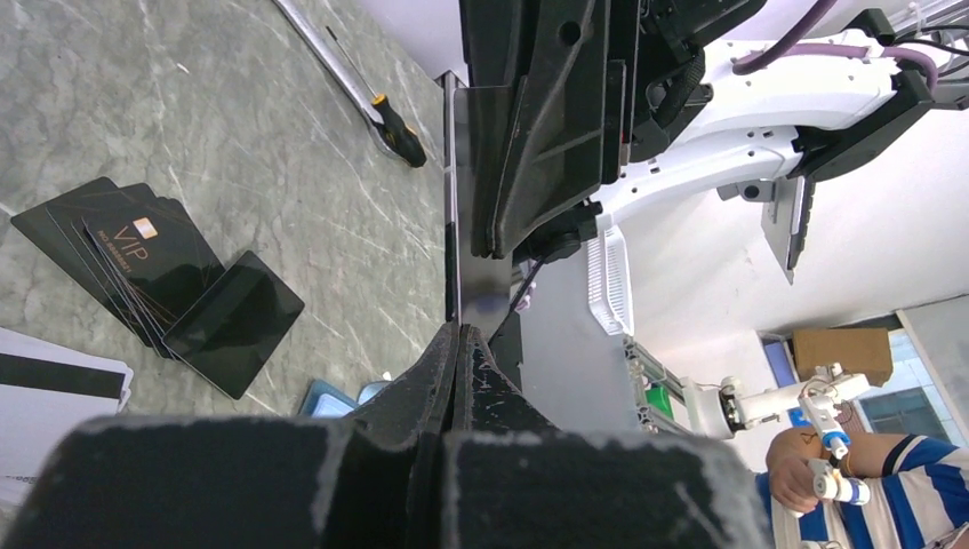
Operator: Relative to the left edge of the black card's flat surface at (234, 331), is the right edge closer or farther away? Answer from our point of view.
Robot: Farther away.
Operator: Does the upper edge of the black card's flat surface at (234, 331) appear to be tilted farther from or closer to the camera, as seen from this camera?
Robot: Farther.
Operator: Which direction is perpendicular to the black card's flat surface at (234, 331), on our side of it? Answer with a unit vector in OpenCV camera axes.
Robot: [0.82, -0.35, -0.45]
